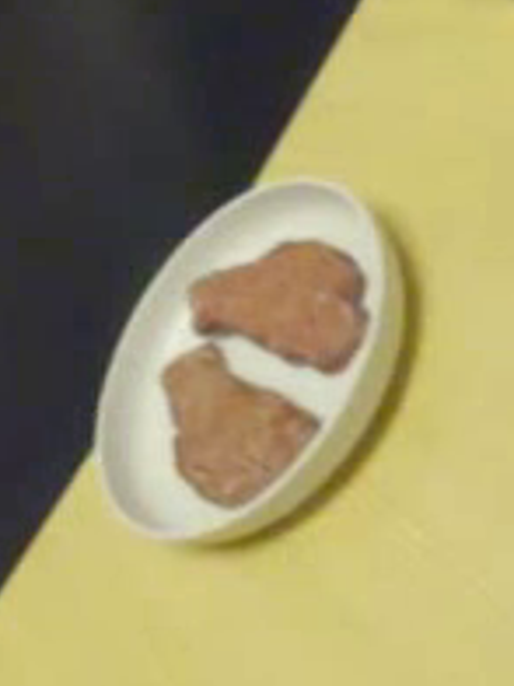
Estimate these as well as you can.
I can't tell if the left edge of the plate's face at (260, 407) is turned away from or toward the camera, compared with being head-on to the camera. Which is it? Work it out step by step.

Normal (right, down, forward): [-0.70, -0.41, -0.59]
Result: Away from the camera.

